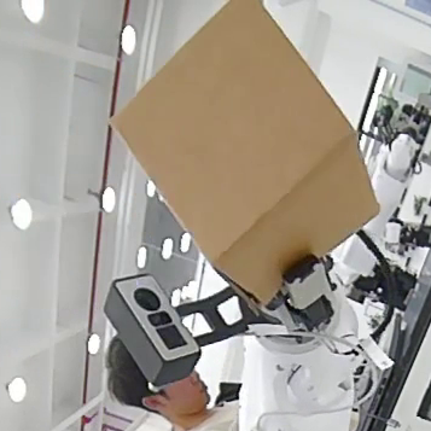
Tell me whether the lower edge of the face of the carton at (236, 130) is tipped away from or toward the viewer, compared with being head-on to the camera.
Toward.
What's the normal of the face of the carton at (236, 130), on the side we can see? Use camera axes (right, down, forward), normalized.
[-0.37, -0.32, -0.87]
